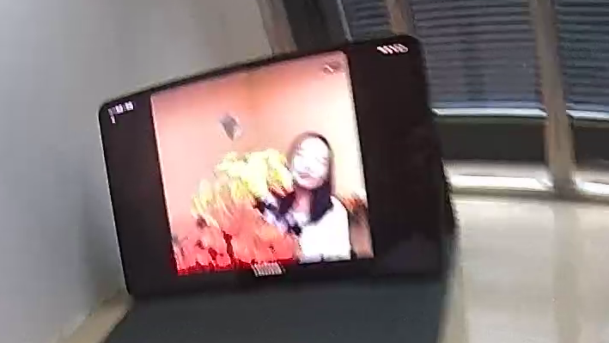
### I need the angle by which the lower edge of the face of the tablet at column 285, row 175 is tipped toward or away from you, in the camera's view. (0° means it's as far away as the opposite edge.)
0 degrees

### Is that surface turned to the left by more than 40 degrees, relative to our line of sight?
no

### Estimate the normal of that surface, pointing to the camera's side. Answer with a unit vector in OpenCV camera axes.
(-0.33, 0.00, -0.94)

